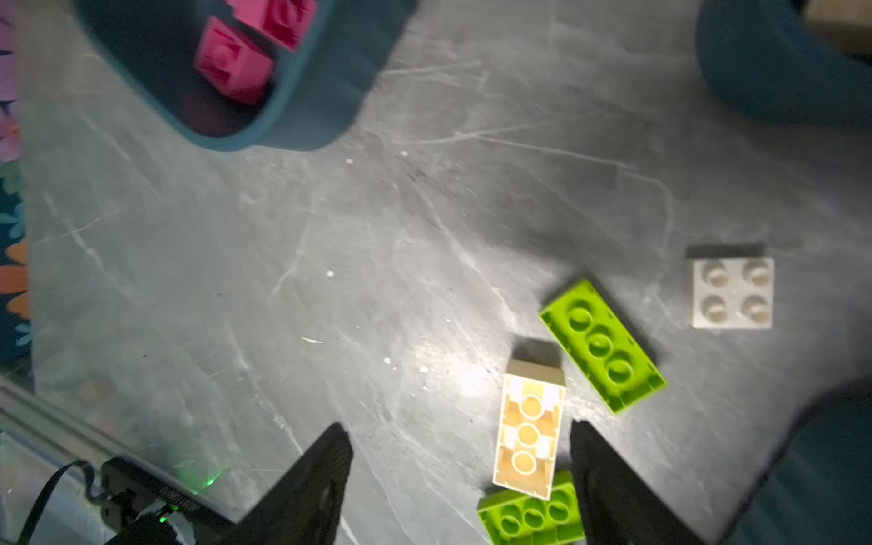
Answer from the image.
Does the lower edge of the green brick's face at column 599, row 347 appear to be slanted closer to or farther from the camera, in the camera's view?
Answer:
farther from the camera
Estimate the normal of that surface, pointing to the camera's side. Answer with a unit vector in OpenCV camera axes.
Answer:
[-0.33, 0.18, -0.93]
